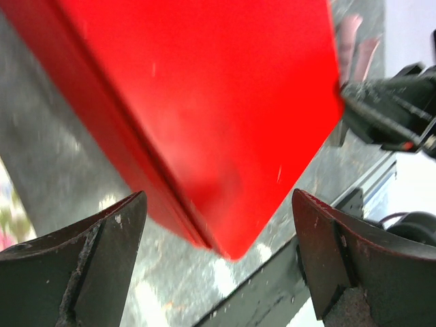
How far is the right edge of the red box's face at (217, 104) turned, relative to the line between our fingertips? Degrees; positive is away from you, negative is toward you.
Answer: 42
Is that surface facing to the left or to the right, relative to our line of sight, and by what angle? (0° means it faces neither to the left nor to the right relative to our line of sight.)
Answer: 41° right
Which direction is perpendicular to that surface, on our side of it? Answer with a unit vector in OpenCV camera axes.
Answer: (0.65, 0.09, -0.75)
